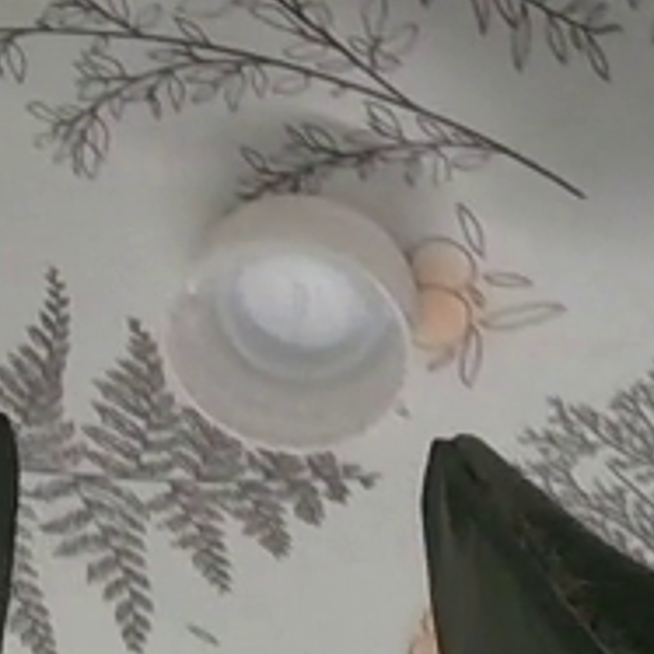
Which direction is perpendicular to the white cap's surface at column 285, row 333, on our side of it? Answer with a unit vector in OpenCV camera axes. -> [-0.07, 0.45, -0.89]
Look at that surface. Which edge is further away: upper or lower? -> the lower edge
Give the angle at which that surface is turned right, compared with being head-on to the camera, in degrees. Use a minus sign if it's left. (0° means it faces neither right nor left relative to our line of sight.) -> -7
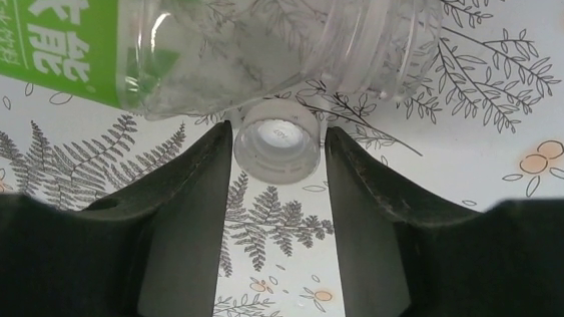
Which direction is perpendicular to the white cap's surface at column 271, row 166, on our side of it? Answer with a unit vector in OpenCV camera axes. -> [-0.03, 0.54, -0.84]
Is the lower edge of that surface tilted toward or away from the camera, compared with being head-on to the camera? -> away from the camera
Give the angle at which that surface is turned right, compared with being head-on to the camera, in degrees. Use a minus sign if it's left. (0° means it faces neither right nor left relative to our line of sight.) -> -3
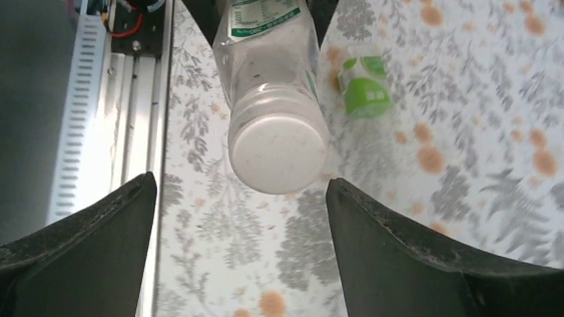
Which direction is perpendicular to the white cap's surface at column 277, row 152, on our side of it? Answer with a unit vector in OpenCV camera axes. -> [0.08, 0.53, -0.84]
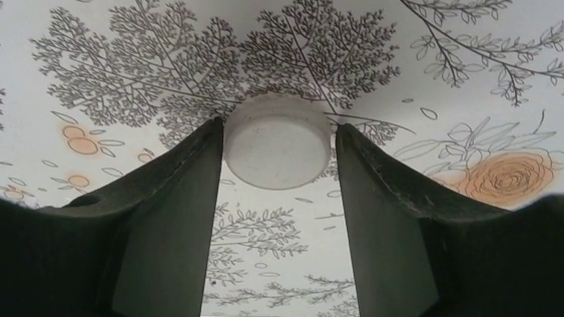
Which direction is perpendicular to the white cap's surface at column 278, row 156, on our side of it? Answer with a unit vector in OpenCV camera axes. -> [0.00, 0.72, -0.69]
